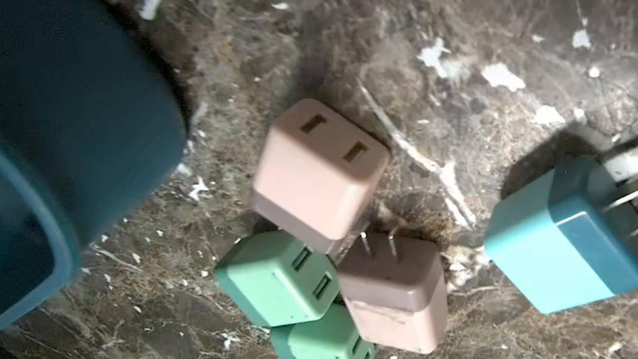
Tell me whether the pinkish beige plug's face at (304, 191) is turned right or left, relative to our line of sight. left
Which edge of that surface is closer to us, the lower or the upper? upper
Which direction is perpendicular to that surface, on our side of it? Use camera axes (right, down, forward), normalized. [-0.52, 0.54, -0.66]
